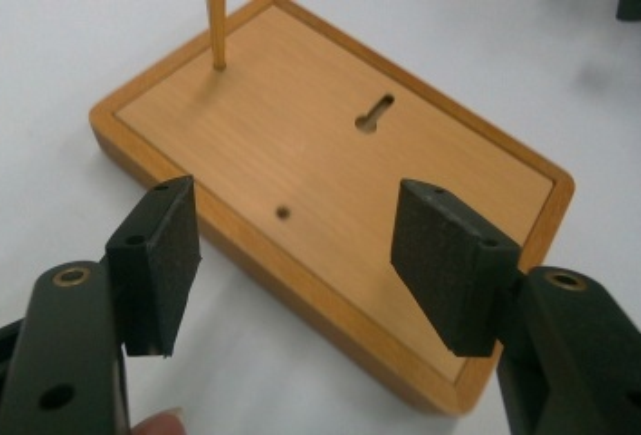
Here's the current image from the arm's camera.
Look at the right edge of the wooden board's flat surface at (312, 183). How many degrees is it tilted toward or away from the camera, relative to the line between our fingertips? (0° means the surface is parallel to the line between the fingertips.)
7° away from the camera
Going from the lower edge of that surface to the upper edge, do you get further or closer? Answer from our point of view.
further
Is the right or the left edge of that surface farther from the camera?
the right edge
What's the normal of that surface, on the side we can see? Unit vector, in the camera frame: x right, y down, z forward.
[0.23, -0.44, -0.87]
